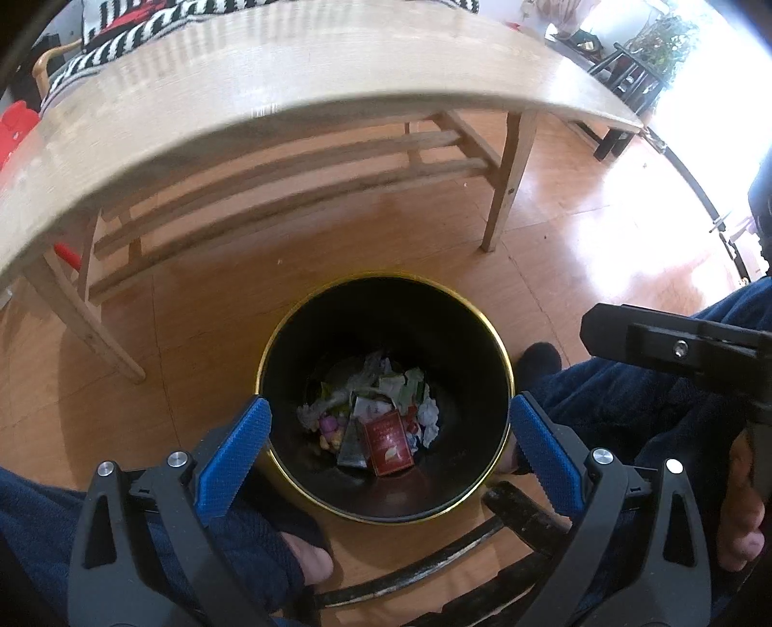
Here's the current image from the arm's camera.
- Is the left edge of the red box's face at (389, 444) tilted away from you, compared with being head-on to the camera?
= No
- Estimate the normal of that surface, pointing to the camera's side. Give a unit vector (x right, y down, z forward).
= [0.18, -0.23, -0.96]
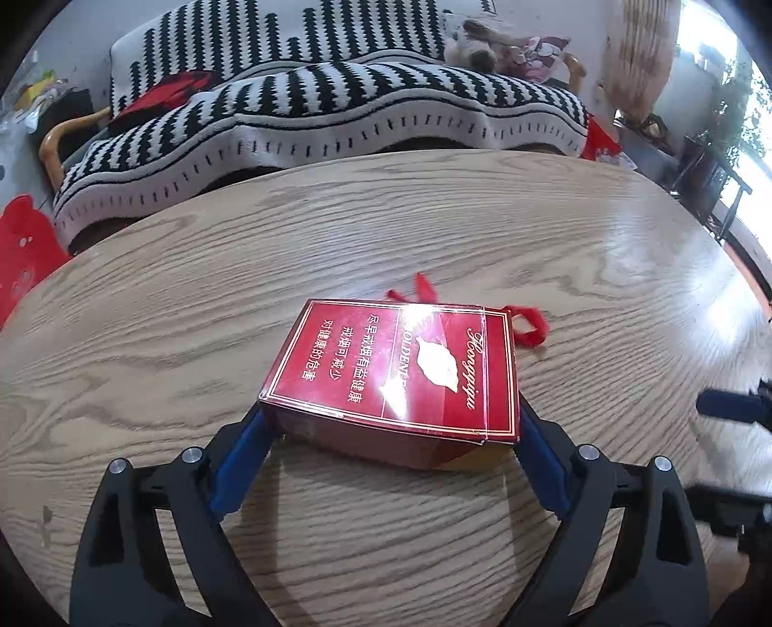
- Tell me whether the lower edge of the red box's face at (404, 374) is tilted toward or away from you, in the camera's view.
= Toward
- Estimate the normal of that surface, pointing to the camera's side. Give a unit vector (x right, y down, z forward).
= [-0.01, -0.68, -0.73]
